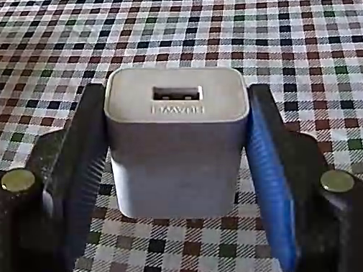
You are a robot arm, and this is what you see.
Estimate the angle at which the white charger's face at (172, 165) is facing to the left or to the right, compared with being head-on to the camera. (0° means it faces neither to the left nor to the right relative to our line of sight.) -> To the right by 1 degree.
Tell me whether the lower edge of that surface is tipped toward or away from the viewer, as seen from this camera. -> Away from the viewer.
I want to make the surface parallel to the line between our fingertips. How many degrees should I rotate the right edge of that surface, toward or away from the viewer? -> Turn it toward the viewer by 1 degree.
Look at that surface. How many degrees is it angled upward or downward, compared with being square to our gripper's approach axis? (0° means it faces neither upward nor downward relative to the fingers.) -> Downward by 13 degrees.
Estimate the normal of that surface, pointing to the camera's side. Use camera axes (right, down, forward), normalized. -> [0.03, 0.74, -0.67]
